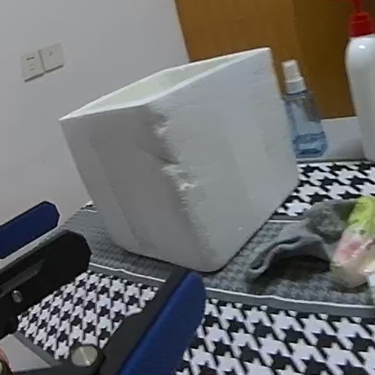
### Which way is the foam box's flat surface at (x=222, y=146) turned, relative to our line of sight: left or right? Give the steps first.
Normal (right, down, forward): [0.67, 0.04, -0.74]
Result: right

